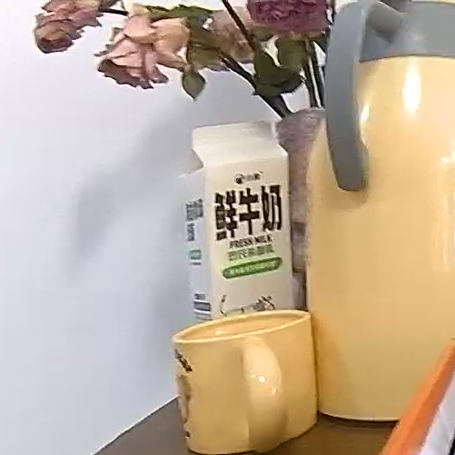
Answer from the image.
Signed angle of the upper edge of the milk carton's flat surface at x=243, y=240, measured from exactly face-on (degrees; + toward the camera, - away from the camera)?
-2
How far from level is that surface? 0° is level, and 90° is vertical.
88 deg
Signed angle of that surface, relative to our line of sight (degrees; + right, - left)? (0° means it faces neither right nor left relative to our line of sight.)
17
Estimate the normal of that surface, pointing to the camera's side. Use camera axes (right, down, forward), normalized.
[0.27, -0.06, -0.96]
